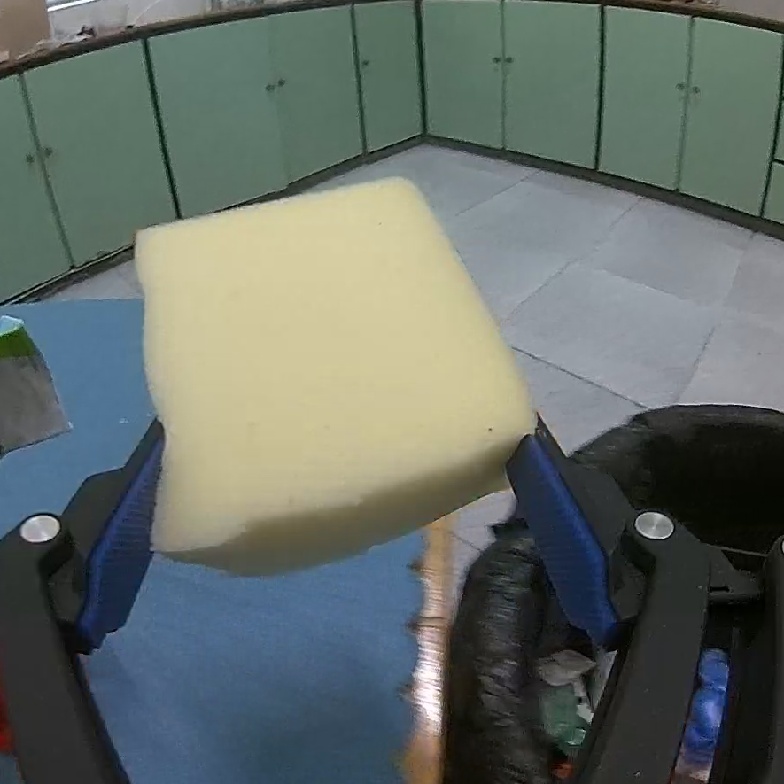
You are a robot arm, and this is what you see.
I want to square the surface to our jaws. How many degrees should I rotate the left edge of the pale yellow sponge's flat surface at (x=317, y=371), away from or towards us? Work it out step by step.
Normal (right, down, forward): x=0.03, y=-0.44, z=-0.90
Line between the fingertips: x=1.00, y=-0.01, z=0.08
Result: turn it towards us by 2°
